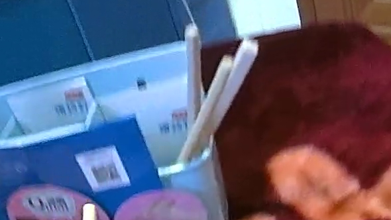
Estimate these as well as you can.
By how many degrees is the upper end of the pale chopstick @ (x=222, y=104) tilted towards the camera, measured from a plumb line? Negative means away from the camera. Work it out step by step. Ends: upper (x=255, y=41); lower (x=188, y=166)
Axis, lower to upper (right, down, forward): [0.35, -0.71, -0.61]
Up: [-0.24, -0.84, -0.48]
Result: 16
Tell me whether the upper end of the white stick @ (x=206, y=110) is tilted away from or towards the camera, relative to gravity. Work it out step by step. Ends: upper (x=230, y=56); lower (x=181, y=163)
Axis, lower to upper (right, down, forward): [0.33, -0.73, -0.60]
Up: [-0.24, -0.84, -0.48]
Result: towards the camera
